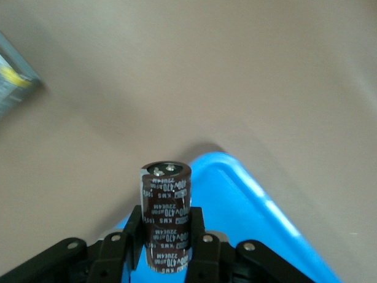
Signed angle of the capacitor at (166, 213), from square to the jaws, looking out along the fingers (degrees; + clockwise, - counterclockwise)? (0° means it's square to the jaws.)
0
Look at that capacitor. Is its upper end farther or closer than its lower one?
closer
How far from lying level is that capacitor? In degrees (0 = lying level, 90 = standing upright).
2°
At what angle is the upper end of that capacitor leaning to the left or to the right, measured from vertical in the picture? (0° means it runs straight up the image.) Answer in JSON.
{"direction": "left", "degrees": 2}
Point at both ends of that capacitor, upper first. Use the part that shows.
(165, 161) and (168, 273)
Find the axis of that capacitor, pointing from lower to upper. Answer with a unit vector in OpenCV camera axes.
x=-0.01, y=-0.99, z=-0.16
